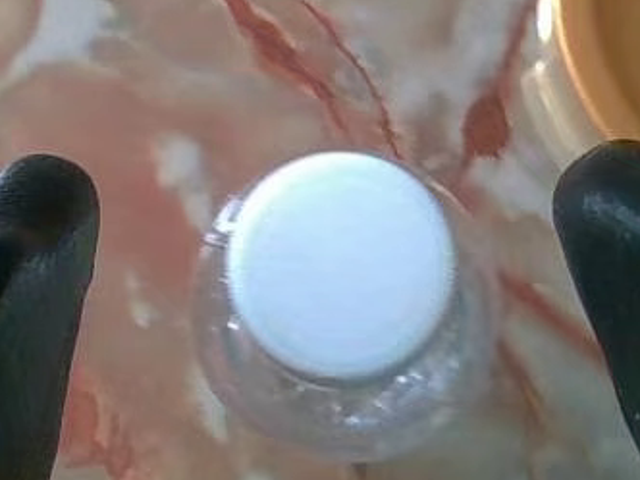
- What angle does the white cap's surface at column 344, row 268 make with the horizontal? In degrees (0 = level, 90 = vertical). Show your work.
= Normal (right, down, forward): [-0.01, -0.31, -0.95]
Up: [-0.05, -0.22, -0.98]
Result: 6°
